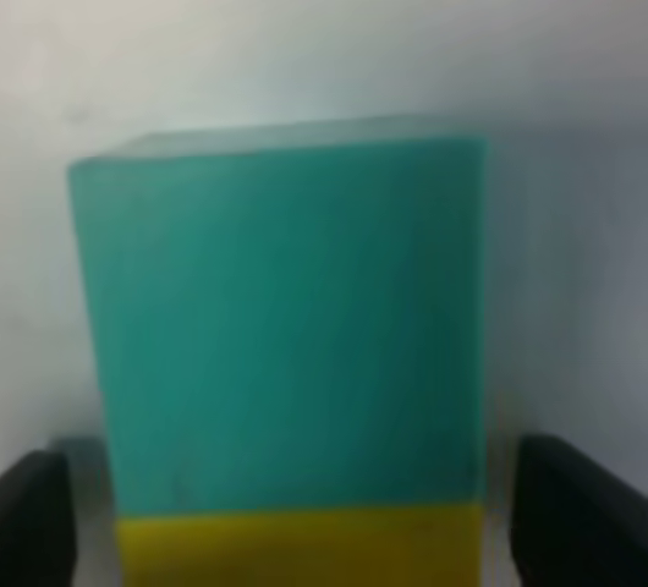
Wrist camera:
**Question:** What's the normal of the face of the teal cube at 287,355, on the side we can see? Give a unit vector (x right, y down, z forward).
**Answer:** [0.08, 0.28, -0.96]

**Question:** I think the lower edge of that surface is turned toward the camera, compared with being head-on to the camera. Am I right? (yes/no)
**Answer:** No

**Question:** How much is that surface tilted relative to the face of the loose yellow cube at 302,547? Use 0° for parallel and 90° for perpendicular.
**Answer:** 1 deg

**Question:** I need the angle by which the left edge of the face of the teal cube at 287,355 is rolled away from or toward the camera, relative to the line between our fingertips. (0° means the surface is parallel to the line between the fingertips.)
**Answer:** Away by 2 deg

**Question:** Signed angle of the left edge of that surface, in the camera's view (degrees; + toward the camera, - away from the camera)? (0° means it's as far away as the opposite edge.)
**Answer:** 2

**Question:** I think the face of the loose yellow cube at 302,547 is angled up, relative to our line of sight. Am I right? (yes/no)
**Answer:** No

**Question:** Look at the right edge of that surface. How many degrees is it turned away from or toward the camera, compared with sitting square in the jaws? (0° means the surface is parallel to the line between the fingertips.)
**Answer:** Toward by 2 deg

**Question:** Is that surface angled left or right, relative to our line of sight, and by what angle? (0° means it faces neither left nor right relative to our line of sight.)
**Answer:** Right by 3 deg

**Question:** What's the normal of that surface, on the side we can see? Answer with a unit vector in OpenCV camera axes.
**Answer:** [0.08, 0.26, -0.96]

